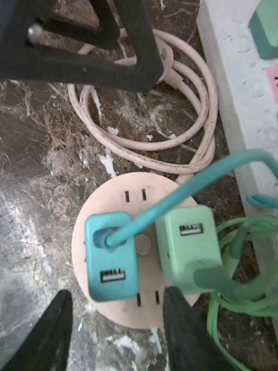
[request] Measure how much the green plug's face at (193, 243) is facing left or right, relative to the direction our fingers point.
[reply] 1 degree right
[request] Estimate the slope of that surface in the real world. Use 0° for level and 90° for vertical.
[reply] 2 degrees
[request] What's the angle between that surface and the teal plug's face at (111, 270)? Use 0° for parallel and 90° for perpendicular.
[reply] 3 degrees
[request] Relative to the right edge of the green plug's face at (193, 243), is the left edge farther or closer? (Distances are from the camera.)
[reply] closer
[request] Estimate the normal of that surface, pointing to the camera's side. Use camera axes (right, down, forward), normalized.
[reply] [0.12, -0.18, -0.98]
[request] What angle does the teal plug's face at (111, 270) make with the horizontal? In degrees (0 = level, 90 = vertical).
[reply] 5 degrees
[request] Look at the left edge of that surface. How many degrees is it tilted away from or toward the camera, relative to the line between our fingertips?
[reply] 3 degrees toward
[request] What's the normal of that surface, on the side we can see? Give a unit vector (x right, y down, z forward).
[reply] [0.15, -0.14, -0.98]
